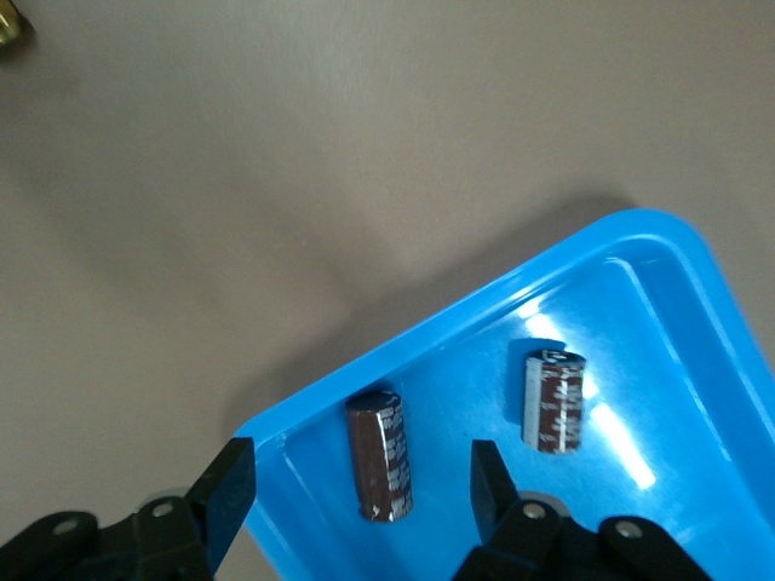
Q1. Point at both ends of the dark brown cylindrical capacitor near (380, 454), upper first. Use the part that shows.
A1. (374, 392) and (387, 521)

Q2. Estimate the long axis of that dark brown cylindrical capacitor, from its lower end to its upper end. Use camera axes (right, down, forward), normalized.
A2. (-0.09, -0.98, -0.19)

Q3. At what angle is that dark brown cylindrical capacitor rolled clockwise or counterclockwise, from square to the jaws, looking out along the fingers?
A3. Counterclockwise by 4 degrees.

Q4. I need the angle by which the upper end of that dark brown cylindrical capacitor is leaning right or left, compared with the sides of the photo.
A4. Left by 6 degrees.

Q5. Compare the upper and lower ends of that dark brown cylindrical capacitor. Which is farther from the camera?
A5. The lower end.

